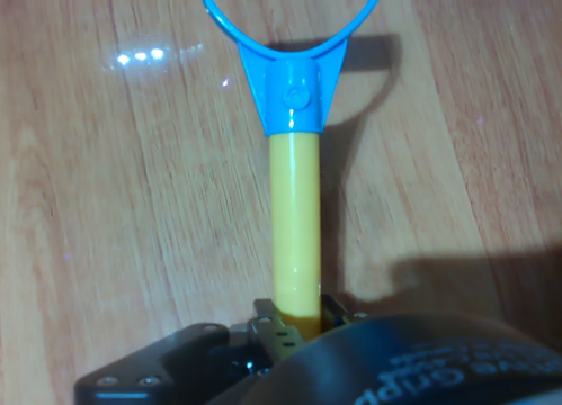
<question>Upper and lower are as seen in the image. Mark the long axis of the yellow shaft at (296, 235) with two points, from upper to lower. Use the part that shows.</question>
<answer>(297, 133) and (296, 339)</answer>
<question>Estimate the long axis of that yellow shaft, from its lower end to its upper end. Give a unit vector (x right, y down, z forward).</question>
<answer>(0.01, -1.00, 0.02)</answer>
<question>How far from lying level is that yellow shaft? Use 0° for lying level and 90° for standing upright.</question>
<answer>14°</answer>
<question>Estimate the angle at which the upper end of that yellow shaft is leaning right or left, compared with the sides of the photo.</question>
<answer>0°</answer>
